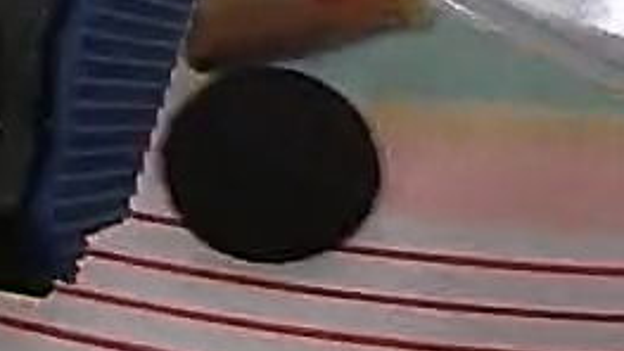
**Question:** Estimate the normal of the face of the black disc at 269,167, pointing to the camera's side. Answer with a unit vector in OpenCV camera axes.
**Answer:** (-0.11, 0.02, -0.99)

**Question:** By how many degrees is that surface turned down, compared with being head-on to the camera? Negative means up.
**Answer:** 1

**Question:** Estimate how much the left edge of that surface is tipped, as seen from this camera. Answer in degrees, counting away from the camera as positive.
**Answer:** 8

